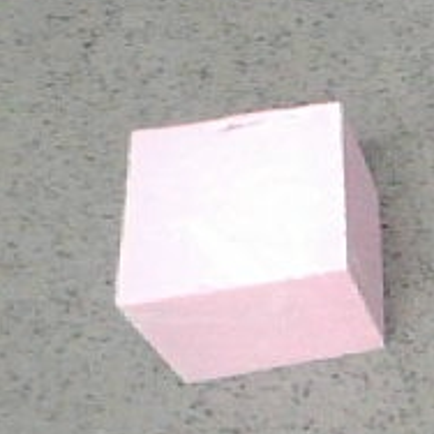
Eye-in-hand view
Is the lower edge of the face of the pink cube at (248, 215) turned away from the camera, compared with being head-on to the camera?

No.

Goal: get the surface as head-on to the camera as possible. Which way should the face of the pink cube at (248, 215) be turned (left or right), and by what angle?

Turn it 19 deg right.

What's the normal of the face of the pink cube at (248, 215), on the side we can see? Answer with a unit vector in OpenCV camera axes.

x=-0.30, y=-0.49, z=-0.82

